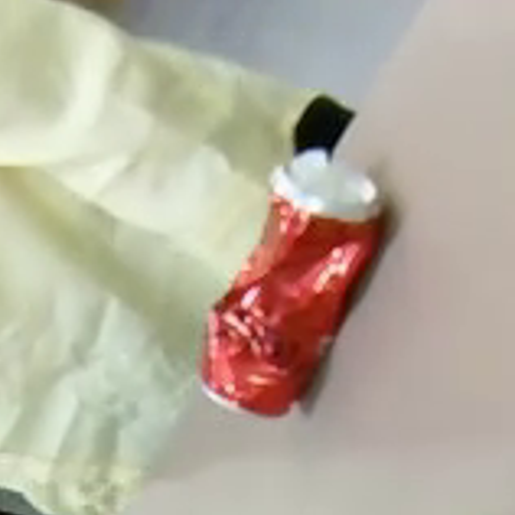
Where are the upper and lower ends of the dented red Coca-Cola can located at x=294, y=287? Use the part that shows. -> x=349, y=165 and x=238, y=409
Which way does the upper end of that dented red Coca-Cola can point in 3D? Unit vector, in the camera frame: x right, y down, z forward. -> (0.35, -0.82, -0.45)
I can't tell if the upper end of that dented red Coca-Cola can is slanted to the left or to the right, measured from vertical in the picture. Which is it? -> to the right
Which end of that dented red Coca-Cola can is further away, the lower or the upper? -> the lower end
